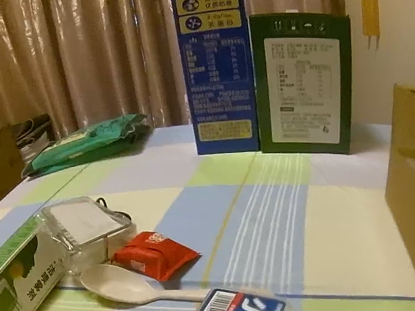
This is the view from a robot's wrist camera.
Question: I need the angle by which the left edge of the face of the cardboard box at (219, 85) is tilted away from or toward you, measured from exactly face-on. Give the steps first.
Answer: Normal (right, down, forward): (-0.17, 0.36, -0.92)
Result: Away by 8 degrees

